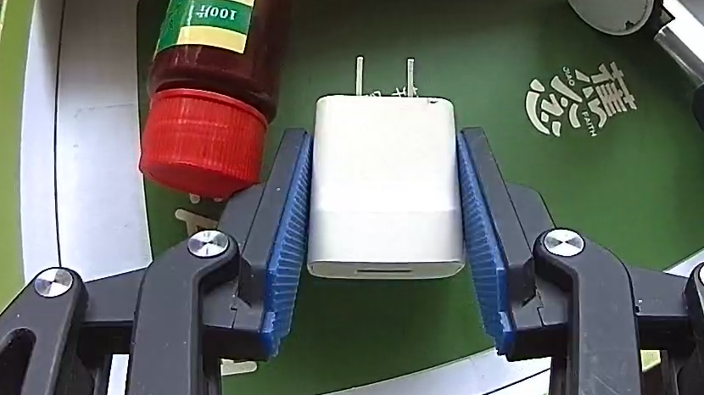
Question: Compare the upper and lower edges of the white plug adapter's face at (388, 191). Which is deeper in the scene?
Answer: upper

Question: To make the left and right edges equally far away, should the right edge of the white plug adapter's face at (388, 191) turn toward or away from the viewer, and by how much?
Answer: turn it toward the viewer by 4 degrees

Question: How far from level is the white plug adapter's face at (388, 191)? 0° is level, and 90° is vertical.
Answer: 6 degrees

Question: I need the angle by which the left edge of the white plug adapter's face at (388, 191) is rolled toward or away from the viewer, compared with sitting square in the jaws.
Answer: toward by 2 degrees

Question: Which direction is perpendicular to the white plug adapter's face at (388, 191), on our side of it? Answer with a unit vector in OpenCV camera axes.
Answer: [0.00, -0.28, -0.96]

